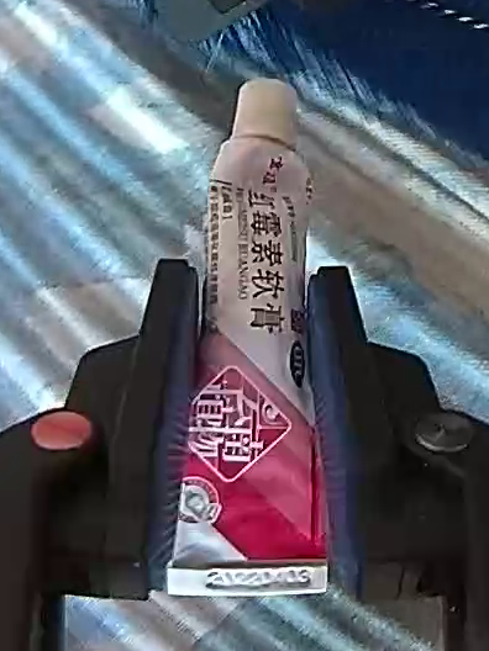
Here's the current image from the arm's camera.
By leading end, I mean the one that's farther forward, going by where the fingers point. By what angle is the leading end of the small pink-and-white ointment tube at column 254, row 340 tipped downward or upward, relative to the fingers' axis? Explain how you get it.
Ends: upper column 261, row 78; lower column 245, row 598
Axis, lower to upper (right, down, forward): x=0.03, y=-0.86, z=0.51
Fingers: x=-0.01, y=-0.54, z=0.84
Result: 27 degrees up.

